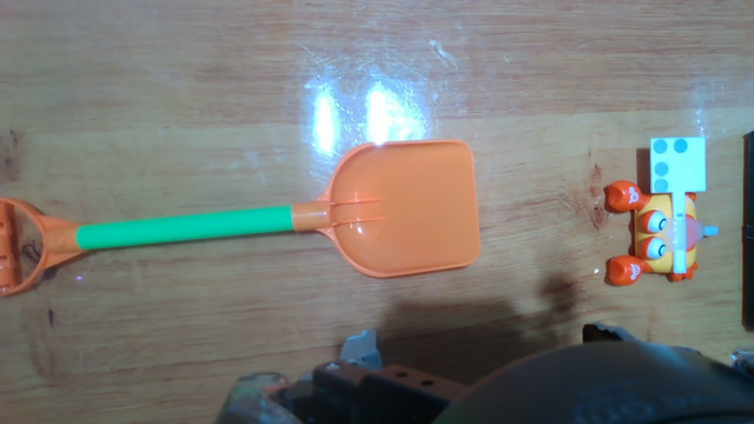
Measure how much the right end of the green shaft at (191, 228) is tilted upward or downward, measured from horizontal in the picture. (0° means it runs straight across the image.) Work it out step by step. Ends: right (292, 217); left (76, 239)
Result: 6° up
